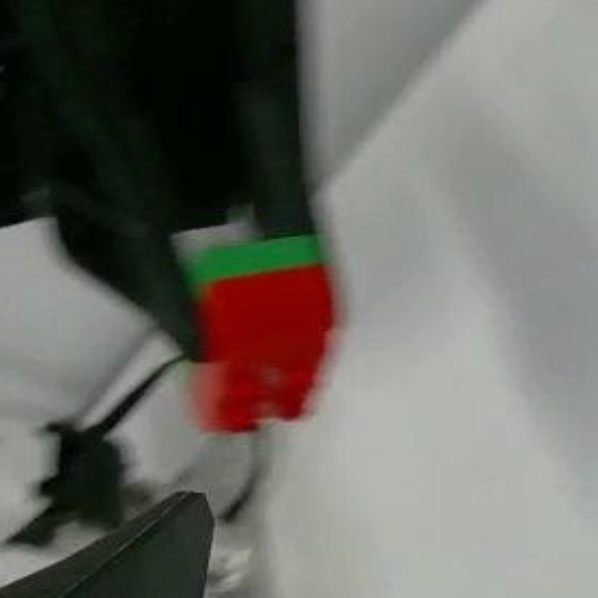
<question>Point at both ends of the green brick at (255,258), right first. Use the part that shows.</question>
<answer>(321,249) and (187,267)</answer>
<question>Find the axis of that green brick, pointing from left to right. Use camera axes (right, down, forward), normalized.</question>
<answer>x=0.94, y=-0.16, z=0.31</answer>
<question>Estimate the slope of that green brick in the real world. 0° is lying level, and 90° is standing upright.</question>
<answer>56°</answer>
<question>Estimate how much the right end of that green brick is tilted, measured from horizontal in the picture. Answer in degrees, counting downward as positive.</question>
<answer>-8</answer>
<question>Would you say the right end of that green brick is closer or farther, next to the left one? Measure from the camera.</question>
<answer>farther</answer>
